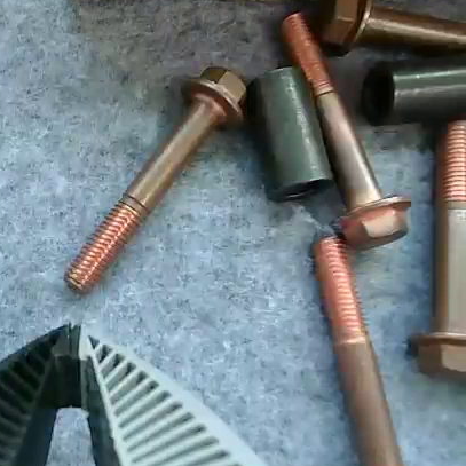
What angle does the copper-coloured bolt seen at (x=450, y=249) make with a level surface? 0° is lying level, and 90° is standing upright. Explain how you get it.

Ends: upper (x=455, y=121); lower (x=445, y=376)
Axis, lower to upper (right, down, forward): x=0.14, y=-0.92, z=0.37
Up: x=0.23, y=-0.25, z=-0.94
Result: 5 deg

